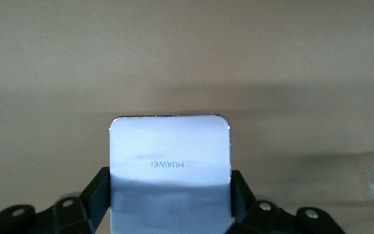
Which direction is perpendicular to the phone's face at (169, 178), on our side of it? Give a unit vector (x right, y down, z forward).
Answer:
x=-0.12, y=0.12, z=-0.99
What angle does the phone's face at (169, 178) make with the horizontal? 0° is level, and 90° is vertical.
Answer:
7°
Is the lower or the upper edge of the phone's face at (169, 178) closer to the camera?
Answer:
the upper edge
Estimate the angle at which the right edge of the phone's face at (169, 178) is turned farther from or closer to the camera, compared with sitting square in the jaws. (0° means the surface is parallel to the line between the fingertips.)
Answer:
closer to the camera by 7°
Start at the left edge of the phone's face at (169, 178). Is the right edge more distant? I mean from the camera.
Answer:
no
